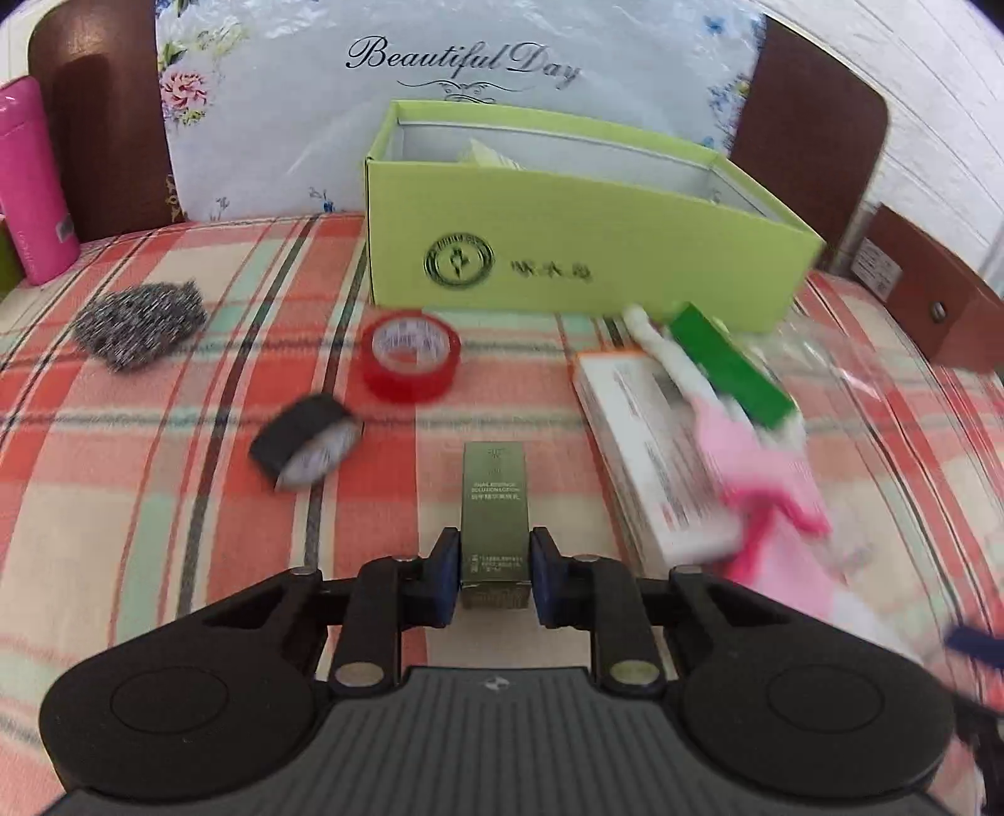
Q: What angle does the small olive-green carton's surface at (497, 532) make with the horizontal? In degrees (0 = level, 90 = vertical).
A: 12 deg.
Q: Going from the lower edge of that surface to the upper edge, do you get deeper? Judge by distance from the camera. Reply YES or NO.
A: YES
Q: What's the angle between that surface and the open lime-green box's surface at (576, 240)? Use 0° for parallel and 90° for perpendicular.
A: 78 deg.
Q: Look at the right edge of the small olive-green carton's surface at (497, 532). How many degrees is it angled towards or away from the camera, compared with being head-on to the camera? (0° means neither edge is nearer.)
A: 4 deg away.
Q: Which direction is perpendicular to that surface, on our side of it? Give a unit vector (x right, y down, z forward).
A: x=0.06, y=-0.79, z=-0.61
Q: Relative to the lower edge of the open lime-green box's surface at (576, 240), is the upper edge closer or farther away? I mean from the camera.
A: Closer.
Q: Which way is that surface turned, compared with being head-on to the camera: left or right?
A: Right.
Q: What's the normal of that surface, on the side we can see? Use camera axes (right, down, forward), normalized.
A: x=0.11, y=0.77, z=-0.63
